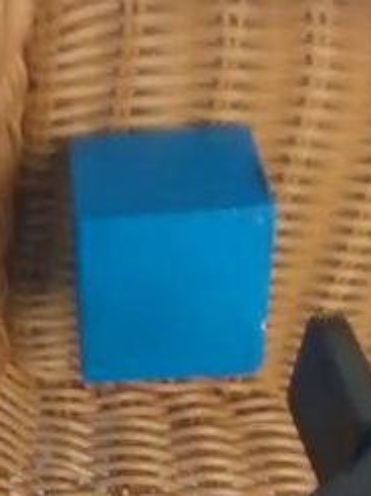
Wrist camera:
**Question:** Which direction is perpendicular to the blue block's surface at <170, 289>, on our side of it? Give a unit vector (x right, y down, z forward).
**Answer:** (0.11, 0.47, -0.88)

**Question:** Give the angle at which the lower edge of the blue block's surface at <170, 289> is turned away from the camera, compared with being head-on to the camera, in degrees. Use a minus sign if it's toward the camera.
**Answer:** 30

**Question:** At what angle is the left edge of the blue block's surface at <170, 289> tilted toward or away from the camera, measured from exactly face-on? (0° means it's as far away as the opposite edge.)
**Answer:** Toward the camera by 6 deg.

